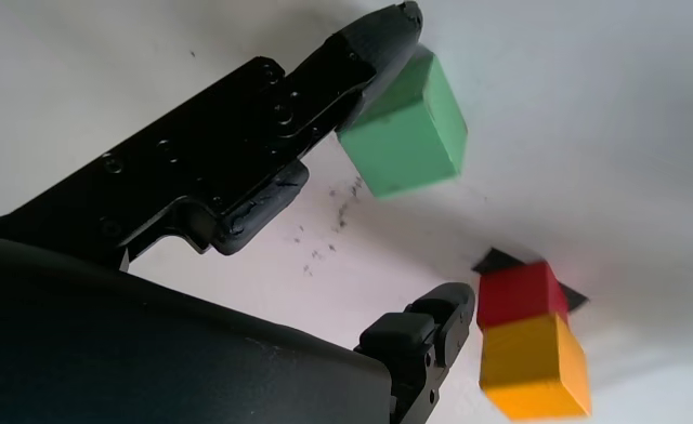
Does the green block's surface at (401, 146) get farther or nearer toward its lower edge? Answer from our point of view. Farther
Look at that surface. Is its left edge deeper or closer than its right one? Deeper
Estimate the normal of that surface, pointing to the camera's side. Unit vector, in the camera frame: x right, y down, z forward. x=-0.25, y=0.65, z=-0.72
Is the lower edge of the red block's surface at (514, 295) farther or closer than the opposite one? Closer
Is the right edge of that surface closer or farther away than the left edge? Closer
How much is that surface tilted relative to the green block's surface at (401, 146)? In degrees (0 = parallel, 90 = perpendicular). 85°
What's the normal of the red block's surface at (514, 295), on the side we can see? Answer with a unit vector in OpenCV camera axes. x=-0.54, y=-0.76, z=-0.37
